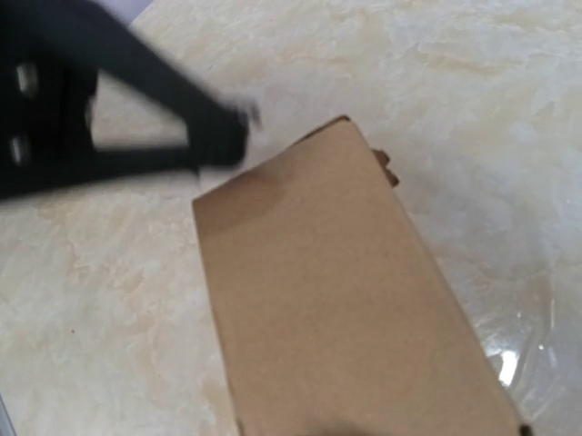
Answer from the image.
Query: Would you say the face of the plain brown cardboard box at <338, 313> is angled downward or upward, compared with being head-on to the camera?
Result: up
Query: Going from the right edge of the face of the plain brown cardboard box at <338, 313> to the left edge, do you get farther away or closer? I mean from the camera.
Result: farther away
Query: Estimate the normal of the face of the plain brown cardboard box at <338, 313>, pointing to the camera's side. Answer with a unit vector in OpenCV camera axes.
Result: x=-0.40, y=-0.55, z=-0.73
